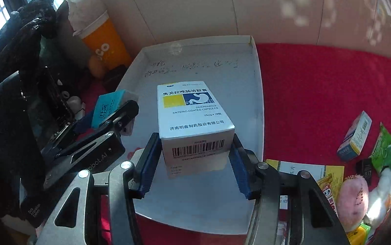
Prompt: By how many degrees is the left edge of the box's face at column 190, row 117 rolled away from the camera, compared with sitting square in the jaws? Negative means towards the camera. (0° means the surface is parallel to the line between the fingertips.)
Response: 2

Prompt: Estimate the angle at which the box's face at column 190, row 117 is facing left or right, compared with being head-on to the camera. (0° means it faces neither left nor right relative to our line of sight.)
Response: 3 degrees left

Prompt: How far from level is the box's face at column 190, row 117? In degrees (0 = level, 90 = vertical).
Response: 25 degrees

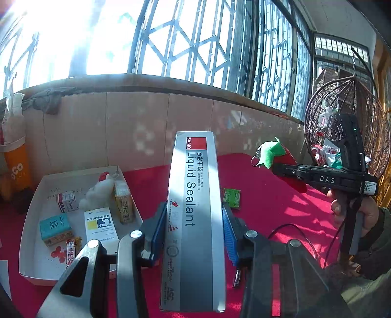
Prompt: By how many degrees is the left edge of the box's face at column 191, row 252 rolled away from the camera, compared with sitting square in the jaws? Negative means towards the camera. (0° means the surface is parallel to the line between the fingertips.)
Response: 2

